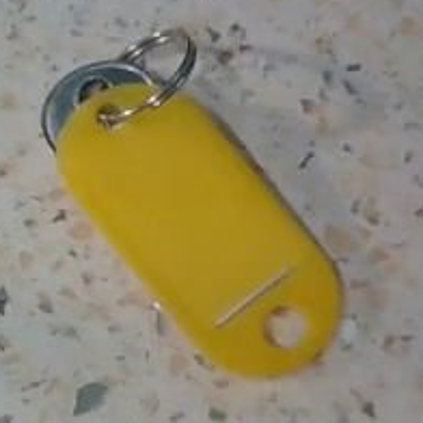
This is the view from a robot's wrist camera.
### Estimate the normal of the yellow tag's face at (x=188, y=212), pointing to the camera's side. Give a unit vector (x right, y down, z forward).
(-0.11, -0.32, -0.94)

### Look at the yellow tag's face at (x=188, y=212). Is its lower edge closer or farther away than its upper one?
closer

